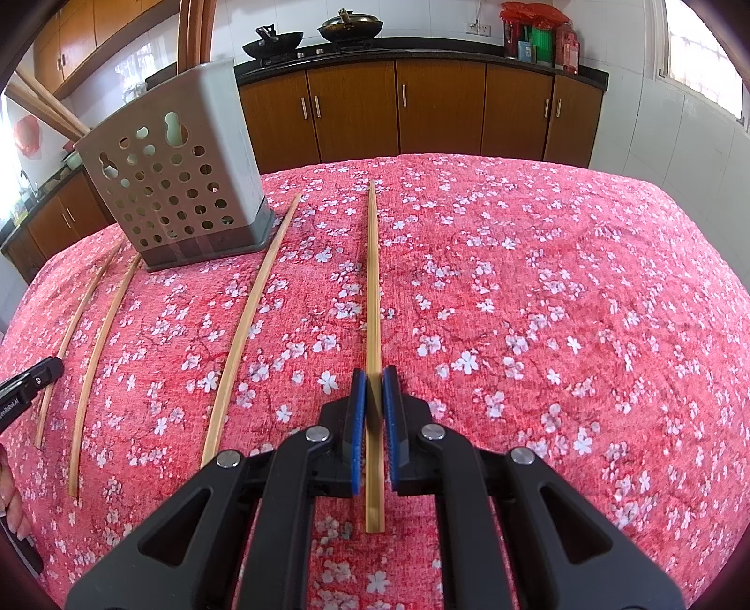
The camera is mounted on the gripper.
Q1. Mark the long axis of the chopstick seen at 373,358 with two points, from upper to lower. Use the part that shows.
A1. 372,180 and 375,532

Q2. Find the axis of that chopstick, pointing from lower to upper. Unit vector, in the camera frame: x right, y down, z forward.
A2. (-0.01, -0.76, 0.65)

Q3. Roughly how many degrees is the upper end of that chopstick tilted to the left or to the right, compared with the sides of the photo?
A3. 0 degrees

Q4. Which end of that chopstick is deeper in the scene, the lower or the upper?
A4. upper

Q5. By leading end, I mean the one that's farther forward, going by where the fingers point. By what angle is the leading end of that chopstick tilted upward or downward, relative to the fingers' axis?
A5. up by 34 degrees

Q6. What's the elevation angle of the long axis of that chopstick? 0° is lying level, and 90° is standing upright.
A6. 0 degrees

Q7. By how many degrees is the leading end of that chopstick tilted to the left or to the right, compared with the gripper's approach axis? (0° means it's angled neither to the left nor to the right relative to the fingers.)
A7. left by 1 degree

